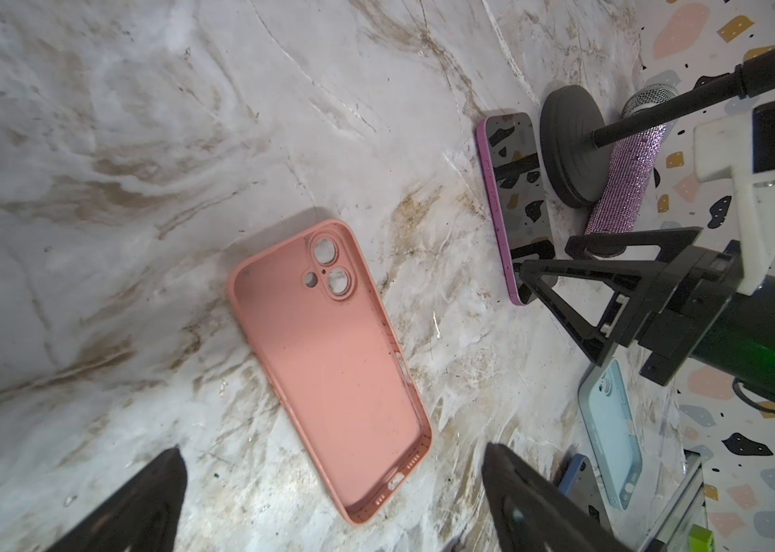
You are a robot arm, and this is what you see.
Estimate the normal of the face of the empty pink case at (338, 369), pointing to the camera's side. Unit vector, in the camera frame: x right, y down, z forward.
x=0.63, y=-0.08, z=-0.77
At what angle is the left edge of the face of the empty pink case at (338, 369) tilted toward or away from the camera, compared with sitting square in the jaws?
Toward the camera by 29 degrees
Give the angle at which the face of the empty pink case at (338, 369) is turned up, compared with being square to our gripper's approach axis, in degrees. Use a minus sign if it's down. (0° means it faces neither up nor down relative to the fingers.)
29
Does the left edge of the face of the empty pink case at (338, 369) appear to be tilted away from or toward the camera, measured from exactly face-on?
Toward the camera
